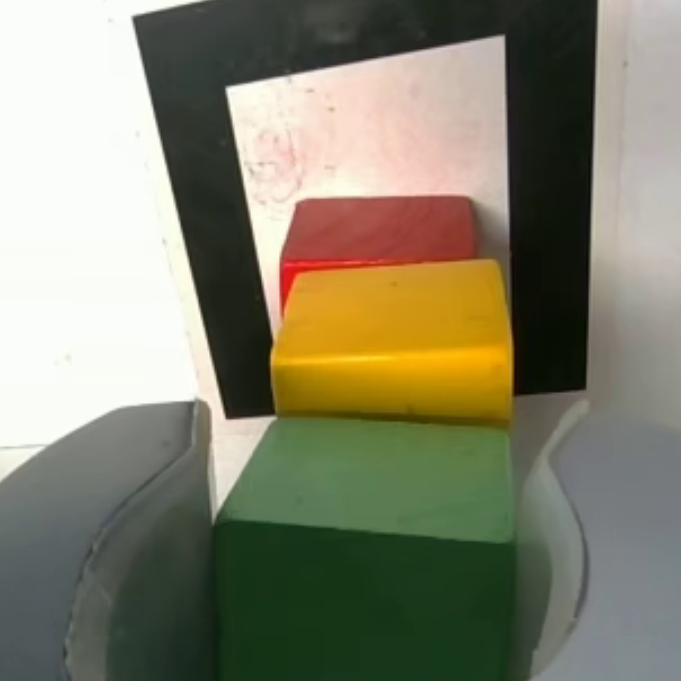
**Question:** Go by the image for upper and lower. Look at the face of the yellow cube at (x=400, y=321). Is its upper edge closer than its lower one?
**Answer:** no

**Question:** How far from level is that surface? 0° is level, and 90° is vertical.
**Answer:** 90 deg

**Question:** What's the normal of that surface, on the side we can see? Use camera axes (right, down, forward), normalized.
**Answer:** x=-0.10, y=-0.89, z=-0.44

